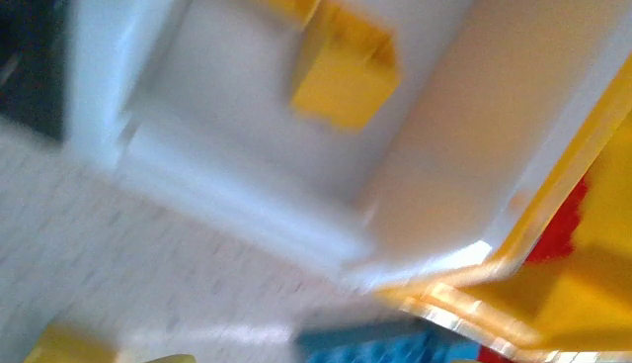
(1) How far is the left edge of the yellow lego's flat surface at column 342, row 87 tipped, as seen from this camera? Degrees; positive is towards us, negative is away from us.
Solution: 5
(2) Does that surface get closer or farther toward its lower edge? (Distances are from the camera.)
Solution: Farther.
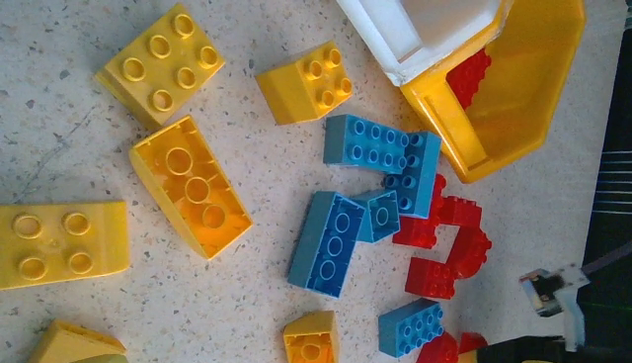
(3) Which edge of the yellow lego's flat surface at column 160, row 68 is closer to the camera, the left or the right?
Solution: Left.
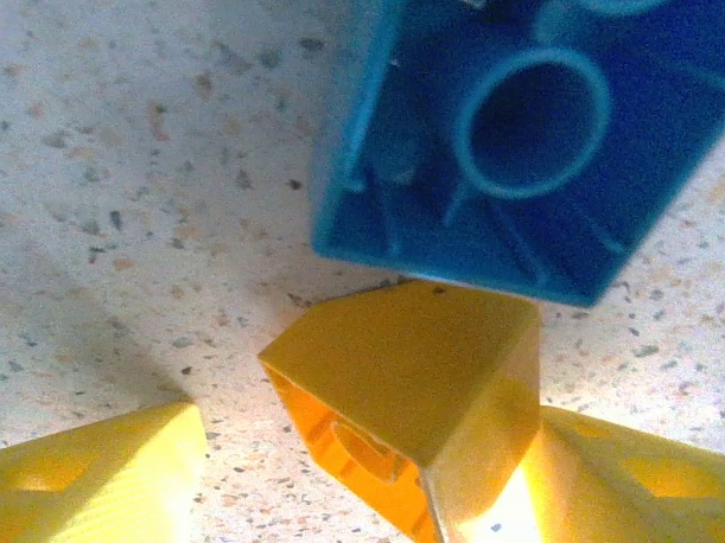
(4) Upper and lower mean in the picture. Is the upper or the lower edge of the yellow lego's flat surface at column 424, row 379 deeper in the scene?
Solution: Upper.
